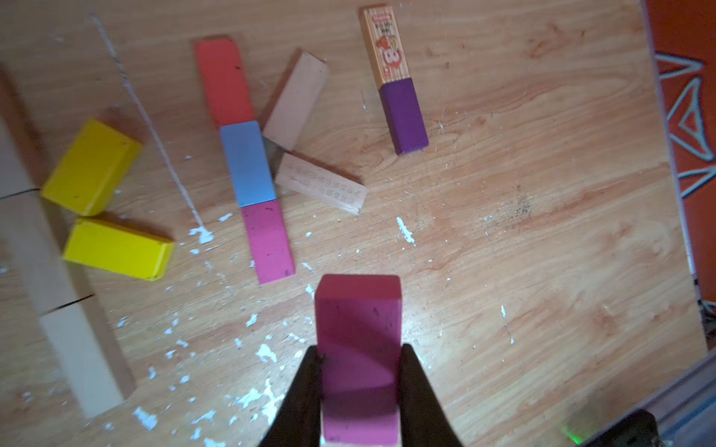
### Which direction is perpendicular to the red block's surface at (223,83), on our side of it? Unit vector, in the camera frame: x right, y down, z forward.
x=0.14, y=0.04, z=-0.99

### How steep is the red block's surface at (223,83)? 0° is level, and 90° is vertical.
4 degrees

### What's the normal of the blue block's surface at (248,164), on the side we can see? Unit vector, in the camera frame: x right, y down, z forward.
x=0.21, y=0.03, z=-0.98

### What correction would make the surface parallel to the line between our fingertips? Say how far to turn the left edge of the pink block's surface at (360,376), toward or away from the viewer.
turn it toward the viewer by 2 degrees

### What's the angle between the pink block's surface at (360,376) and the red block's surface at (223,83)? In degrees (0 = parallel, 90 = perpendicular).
18 degrees

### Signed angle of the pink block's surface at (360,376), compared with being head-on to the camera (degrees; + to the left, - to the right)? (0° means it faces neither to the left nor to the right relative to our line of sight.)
4

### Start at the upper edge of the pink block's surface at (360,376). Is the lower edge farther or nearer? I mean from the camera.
farther

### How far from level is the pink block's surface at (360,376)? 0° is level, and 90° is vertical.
21 degrees

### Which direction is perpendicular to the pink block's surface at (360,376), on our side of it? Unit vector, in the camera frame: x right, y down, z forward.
x=-0.06, y=0.29, z=-0.96

